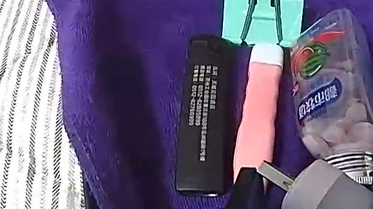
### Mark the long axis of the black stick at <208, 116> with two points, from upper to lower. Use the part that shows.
<217, 35> and <201, 196>

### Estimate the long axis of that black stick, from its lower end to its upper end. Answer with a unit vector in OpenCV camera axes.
[0.12, -0.87, 0.48]

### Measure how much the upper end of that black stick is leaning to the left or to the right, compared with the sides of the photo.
To the right by 6°

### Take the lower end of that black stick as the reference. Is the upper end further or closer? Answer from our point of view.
Further

